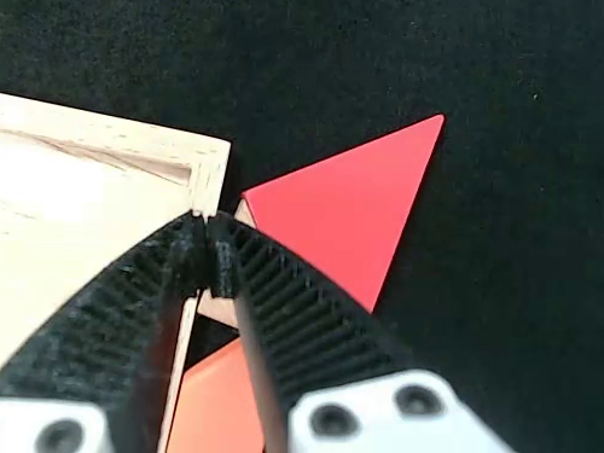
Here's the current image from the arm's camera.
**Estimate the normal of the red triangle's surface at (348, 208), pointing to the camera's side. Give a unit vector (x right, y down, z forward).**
x=0.17, y=-0.01, z=-0.98

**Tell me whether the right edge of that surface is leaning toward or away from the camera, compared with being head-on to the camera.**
Away.

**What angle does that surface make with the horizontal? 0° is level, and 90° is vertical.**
2 degrees.

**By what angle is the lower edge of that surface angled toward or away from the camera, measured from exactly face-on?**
3 degrees toward.

